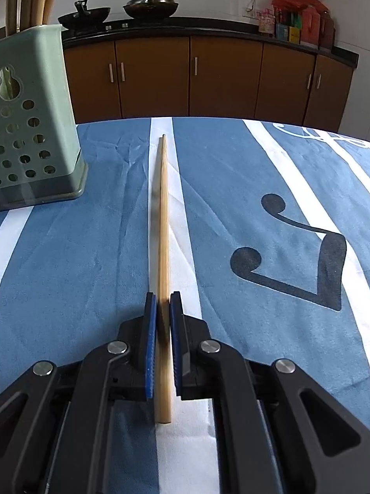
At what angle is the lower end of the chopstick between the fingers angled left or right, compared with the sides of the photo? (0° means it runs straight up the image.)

0°

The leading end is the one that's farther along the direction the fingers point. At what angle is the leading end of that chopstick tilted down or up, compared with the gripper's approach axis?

35° up

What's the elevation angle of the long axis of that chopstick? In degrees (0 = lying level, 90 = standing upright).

0°

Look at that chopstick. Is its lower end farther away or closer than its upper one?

closer

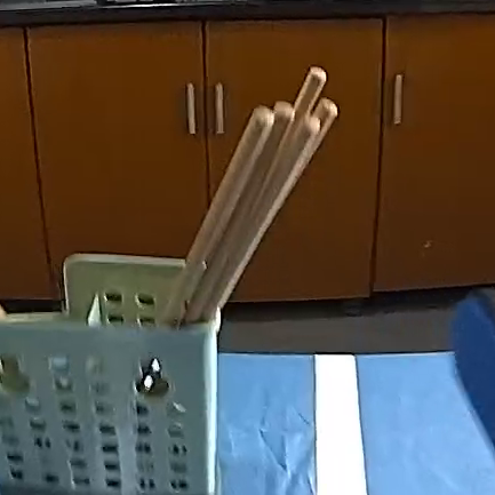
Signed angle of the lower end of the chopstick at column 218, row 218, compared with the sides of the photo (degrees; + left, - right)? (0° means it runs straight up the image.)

25

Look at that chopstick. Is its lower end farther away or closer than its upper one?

farther away

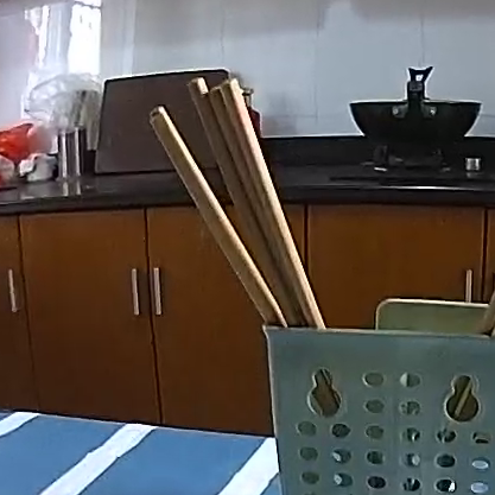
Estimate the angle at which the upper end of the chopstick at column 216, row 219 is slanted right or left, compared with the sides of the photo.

30° left

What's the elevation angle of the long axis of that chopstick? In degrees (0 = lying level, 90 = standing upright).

61°

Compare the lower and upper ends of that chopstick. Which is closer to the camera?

upper

